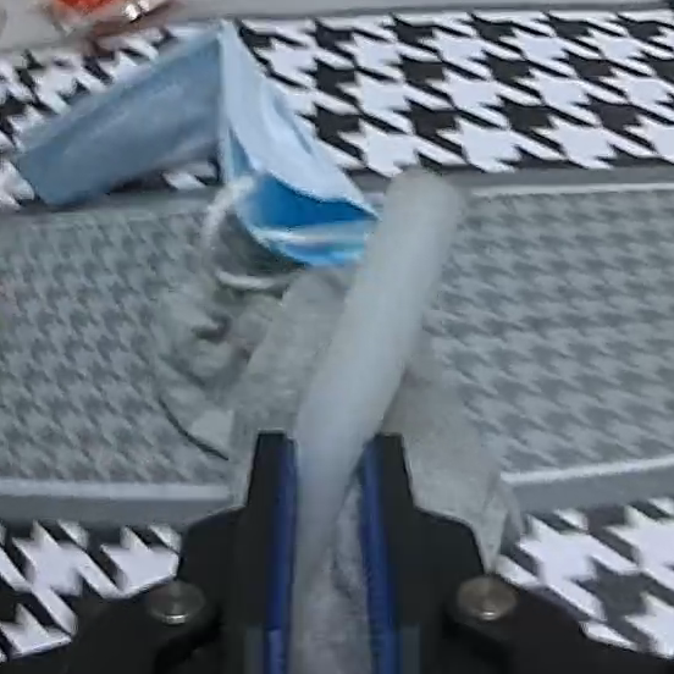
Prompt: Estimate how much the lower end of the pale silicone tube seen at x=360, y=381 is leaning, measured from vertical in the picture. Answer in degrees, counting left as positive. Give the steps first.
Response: Ends: lower x=278, y=582; upper x=437, y=177
Result: 21

